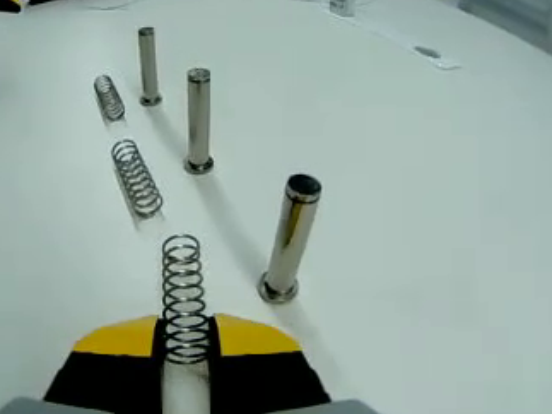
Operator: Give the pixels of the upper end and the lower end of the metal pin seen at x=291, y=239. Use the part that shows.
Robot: x=307, y=175 and x=272, y=302
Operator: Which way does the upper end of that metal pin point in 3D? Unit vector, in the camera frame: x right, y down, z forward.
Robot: [0.13, -0.73, -0.67]
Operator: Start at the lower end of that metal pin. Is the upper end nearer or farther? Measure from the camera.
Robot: nearer
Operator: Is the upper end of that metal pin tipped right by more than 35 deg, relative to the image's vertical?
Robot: no
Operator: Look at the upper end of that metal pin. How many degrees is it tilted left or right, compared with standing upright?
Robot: 0 deg
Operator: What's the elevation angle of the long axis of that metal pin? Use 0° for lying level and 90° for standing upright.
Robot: 89 deg
